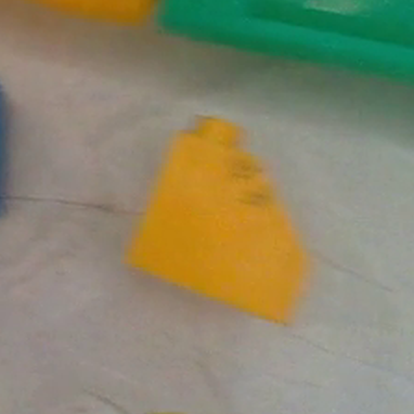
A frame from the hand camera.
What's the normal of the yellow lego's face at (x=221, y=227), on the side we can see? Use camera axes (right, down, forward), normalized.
[0.09, -0.06, -0.99]
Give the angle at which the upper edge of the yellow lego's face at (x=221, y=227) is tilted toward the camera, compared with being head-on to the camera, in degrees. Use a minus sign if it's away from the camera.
-2
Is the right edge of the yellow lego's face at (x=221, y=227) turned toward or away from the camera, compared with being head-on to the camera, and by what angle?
away from the camera by 6°
